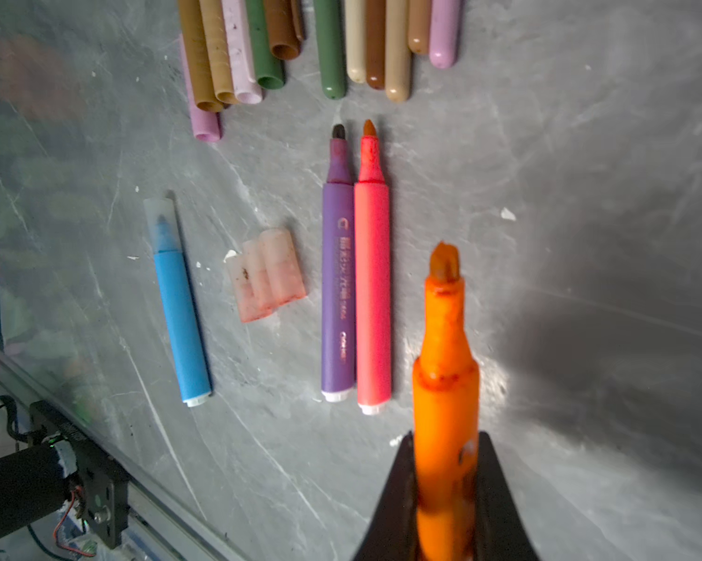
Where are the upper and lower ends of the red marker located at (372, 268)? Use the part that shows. (370, 120) and (375, 414)
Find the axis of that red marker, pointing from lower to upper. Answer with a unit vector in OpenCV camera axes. x=-0.02, y=-0.99, z=-0.11
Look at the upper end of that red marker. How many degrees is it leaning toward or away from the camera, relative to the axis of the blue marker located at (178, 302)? 9° toward the camera
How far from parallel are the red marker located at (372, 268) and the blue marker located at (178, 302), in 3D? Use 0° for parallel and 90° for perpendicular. 15°
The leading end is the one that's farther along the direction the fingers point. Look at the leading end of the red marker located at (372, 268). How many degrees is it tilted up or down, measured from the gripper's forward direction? 68° up
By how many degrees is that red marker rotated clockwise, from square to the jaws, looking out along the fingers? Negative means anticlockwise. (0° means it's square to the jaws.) 0
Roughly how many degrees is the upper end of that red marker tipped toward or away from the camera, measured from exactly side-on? 5° toward the camera
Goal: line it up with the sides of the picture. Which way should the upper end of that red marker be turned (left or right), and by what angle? turn it 1° right
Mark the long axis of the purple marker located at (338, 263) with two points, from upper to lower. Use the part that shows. (338, 124) and (339, 401)
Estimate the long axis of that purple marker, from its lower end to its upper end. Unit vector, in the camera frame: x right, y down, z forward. x=-0.01, y=-0.99, z=-0.12
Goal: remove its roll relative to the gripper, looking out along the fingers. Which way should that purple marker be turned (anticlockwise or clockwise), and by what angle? turn it 2° anticlockwise
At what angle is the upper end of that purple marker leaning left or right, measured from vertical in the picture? 0°
